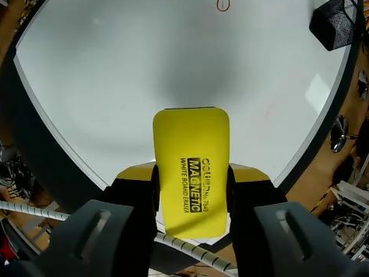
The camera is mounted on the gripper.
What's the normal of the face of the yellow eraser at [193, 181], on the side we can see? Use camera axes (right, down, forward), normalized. x=-0.06, y=0.16, z=-0.98
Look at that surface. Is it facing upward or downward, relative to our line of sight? Downward
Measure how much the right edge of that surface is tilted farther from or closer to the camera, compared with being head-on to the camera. 0°
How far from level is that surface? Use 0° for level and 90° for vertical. 6°
